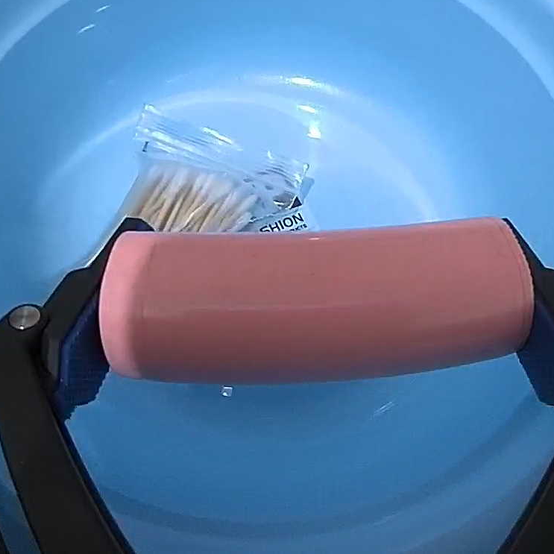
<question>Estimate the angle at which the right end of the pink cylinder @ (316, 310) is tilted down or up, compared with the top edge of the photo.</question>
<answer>Up by 2°.</answer>
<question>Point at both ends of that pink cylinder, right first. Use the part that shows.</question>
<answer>(532, 286) and (99, 302)</answer>
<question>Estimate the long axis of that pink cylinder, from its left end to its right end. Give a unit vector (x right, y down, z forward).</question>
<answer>[1.00, -0.02, 0.00]</answer>
